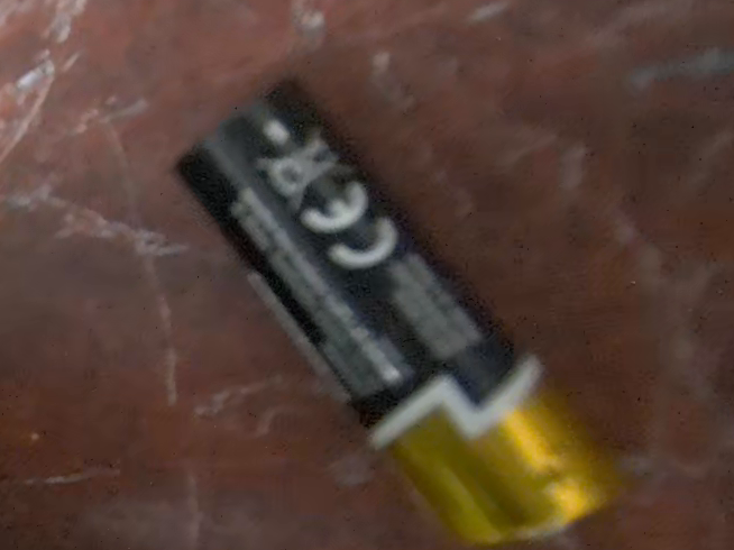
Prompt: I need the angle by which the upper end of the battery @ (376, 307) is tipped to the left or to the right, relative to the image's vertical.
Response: to the left by 39°

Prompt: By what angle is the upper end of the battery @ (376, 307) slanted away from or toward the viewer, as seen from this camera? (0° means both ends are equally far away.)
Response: toward the viewer by 4°

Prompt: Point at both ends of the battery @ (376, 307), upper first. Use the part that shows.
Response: (224, 121) and (557, 530)

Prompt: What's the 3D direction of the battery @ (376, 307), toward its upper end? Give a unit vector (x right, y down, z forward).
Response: [-0.56, -0.83, -0.04]

